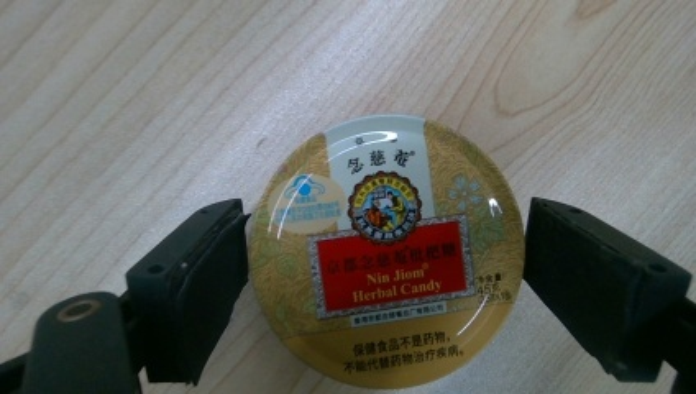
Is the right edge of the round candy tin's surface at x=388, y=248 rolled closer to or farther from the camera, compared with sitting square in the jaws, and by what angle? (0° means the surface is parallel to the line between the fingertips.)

4° farther

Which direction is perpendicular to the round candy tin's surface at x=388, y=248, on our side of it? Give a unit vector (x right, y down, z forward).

x=0.06, y=0.02, z=-1.00

